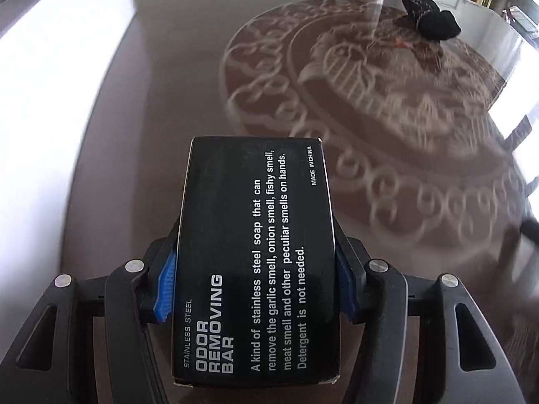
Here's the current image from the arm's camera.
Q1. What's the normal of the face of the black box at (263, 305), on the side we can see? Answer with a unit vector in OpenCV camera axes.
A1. (0.03, -0.51, -0.86)

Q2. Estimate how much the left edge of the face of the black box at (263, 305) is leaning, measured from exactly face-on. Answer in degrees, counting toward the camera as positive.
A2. 1

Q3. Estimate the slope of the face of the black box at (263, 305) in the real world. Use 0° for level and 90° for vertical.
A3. 8 degrees

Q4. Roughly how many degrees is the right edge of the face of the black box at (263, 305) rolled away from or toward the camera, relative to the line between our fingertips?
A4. toward the camera by 2 degrees

